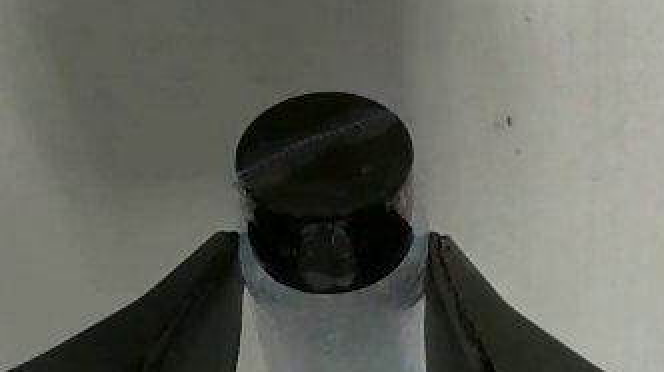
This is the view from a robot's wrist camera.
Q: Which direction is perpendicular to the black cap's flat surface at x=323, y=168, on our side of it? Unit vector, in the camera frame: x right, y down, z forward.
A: (-0.07, -0.56, -0.83)
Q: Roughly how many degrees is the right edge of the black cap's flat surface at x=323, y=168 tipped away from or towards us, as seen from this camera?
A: 6° towards us.
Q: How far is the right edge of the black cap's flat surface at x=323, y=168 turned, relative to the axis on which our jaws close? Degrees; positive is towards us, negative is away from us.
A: 2
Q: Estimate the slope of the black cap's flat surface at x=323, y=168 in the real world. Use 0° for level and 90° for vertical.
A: 71°.
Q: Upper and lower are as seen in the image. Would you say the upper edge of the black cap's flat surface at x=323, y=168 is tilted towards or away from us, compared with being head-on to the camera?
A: Away from us.
